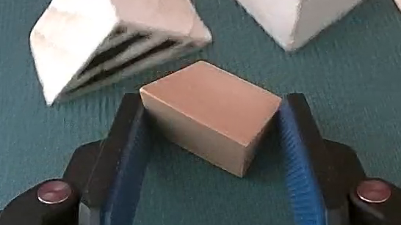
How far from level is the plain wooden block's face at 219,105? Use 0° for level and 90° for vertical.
22°.
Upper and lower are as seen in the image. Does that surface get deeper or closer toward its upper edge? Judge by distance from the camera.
Deeper.
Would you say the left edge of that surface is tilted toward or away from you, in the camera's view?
Toward.
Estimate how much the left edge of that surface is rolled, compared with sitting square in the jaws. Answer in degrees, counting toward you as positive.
10
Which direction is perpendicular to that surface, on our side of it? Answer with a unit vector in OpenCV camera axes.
(0.16, -0.68, -0.72)
